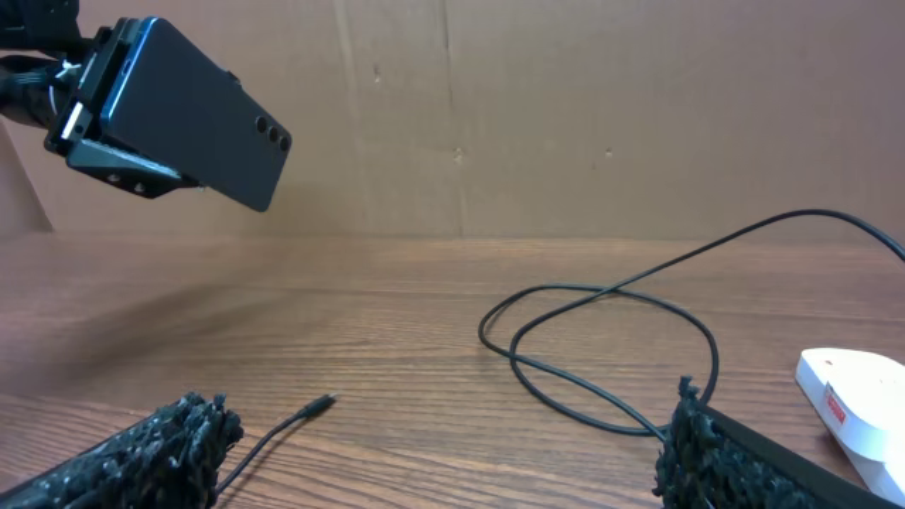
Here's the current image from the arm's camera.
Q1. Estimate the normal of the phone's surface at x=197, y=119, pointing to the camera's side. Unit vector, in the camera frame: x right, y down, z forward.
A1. (0.94, 0.21, -0.27)

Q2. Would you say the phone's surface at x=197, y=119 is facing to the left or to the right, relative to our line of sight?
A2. right

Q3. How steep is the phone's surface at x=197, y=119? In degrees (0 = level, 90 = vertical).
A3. 81°

